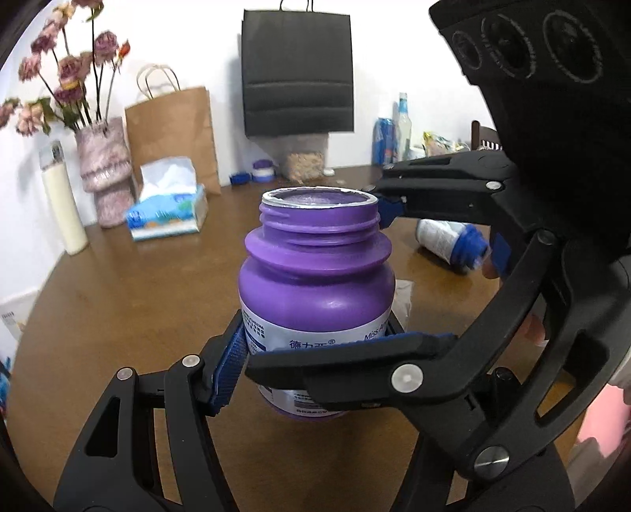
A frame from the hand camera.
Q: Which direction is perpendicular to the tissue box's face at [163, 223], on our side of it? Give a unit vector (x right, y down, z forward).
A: (0.24, 0.57, -0.79)
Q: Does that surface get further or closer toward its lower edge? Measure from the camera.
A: further
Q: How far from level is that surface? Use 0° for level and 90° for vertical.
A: 89 deg
